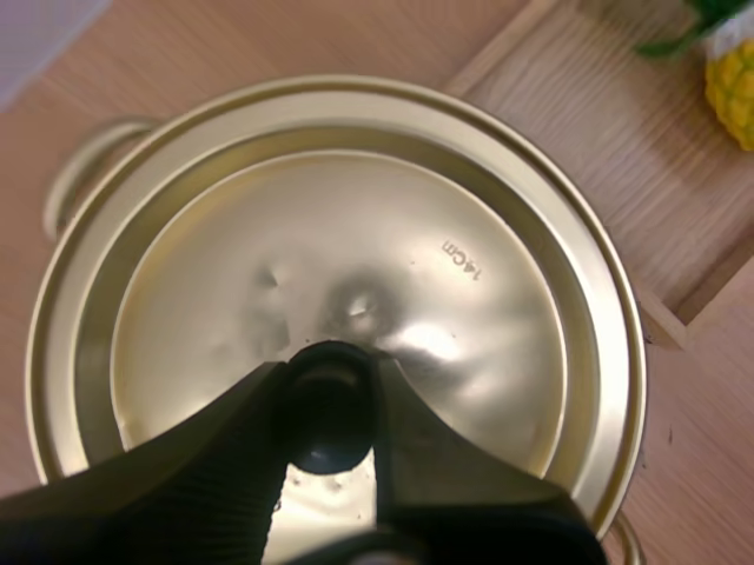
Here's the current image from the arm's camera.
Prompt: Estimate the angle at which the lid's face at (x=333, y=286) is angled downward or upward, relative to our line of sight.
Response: Downward by 3°

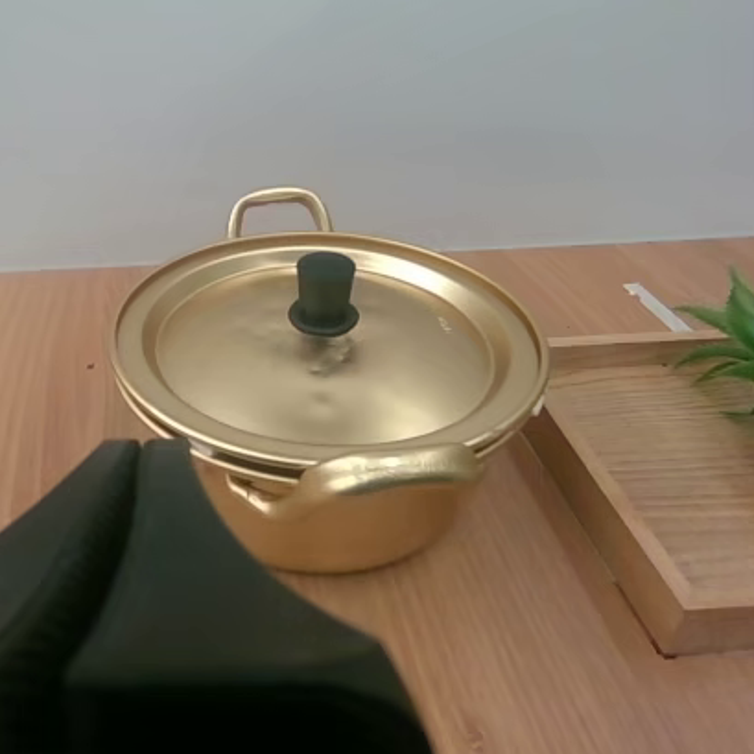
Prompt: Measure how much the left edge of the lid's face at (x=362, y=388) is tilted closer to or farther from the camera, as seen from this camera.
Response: Closer to the camera by 8°

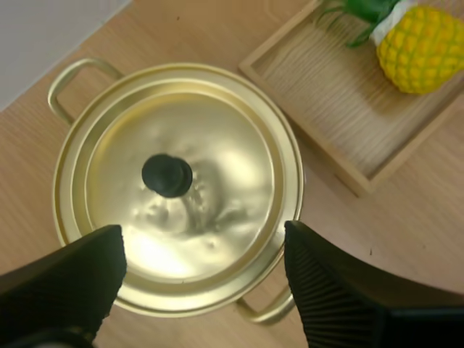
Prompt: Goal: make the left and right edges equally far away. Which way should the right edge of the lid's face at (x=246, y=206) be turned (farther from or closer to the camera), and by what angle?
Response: Turn it farther from the camera by 1°

